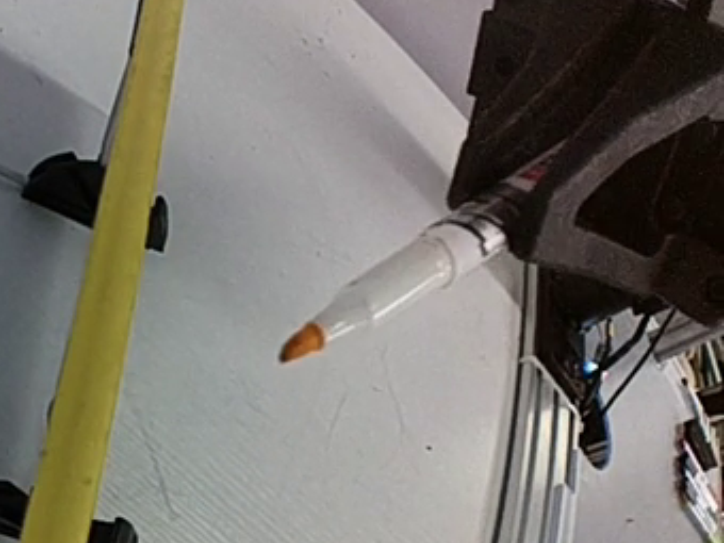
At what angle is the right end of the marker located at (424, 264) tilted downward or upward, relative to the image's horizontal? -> 36 deg up
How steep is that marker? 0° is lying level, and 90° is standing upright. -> 19 deg
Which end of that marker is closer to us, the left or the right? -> left
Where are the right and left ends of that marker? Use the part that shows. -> (564, 159) and (281, 363)
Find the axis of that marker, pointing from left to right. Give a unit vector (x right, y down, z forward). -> x=0.66, y=-0.43, z=0.62
